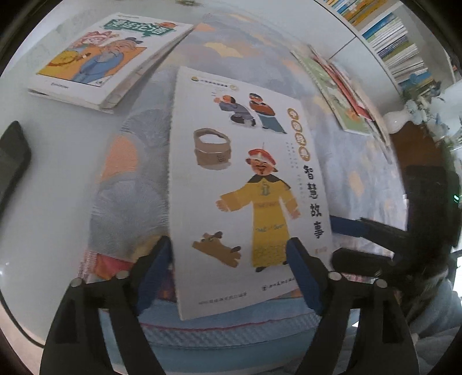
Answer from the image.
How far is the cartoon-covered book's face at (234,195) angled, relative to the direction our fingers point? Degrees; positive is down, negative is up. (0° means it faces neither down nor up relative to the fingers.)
-30

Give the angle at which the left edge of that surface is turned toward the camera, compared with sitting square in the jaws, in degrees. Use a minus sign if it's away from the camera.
22

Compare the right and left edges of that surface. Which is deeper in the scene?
the right edge

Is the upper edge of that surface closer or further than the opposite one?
further

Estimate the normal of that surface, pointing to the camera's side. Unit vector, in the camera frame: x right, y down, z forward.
[0.40, -0.25, -0.88]

